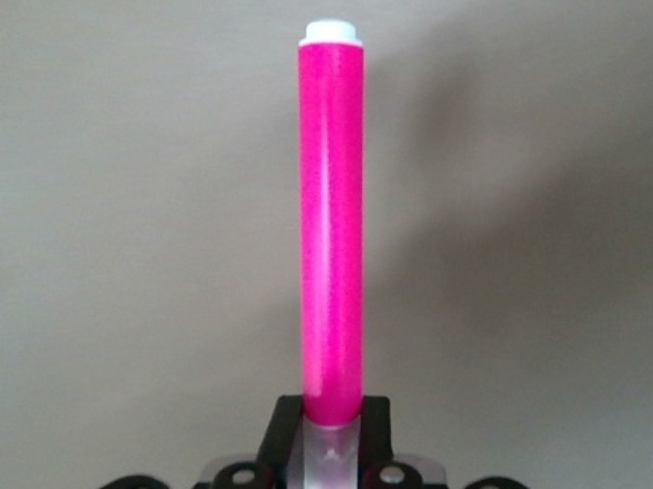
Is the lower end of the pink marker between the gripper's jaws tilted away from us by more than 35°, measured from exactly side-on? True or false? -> false
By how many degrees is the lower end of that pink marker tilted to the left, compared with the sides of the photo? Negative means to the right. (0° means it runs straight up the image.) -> 0
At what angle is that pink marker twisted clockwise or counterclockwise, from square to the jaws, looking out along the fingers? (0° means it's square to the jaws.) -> 1° CW
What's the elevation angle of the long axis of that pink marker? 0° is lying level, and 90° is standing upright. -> 9°
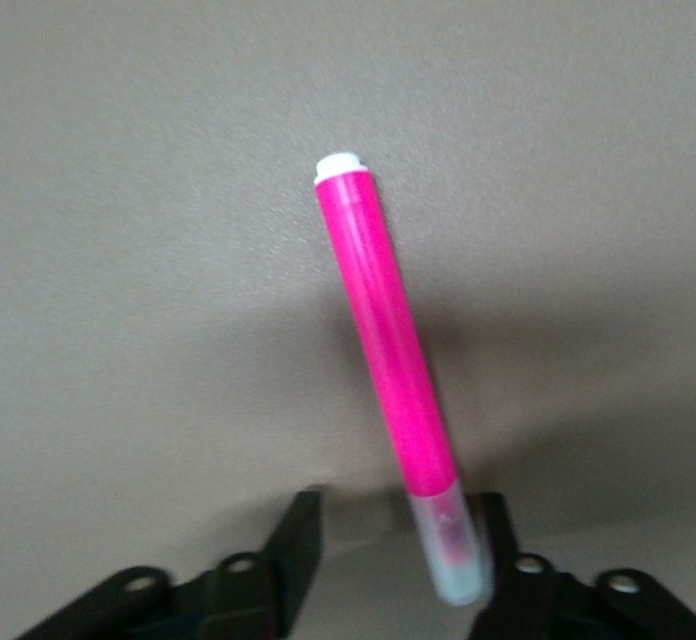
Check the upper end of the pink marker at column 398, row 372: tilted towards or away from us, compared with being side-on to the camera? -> towards
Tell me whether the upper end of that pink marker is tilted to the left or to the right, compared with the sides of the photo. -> left
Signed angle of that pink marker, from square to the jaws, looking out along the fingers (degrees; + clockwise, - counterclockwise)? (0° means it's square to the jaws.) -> -15
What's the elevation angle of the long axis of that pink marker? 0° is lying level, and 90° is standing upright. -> 0°
